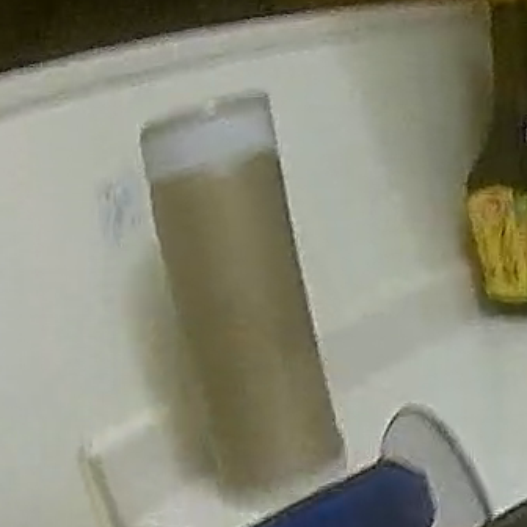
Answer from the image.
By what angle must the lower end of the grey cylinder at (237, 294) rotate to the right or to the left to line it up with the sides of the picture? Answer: turn it left by 13 degrees
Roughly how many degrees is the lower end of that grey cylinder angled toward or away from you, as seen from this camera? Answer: away by 9 degrees
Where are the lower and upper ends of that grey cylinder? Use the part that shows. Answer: (289, 482) and (199, 105)
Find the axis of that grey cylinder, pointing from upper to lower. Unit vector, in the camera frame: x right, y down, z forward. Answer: [0.25, 0.96, 0.13]
